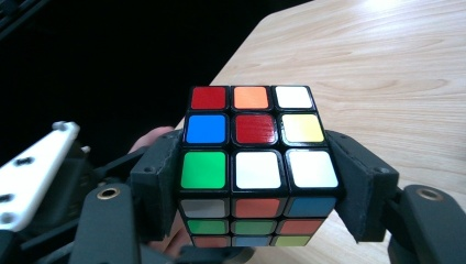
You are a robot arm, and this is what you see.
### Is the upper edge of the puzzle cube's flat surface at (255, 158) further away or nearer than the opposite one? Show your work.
Normal (right, down, forward): x=0.01, y=-0.60, z=-0.80
Result: Further away

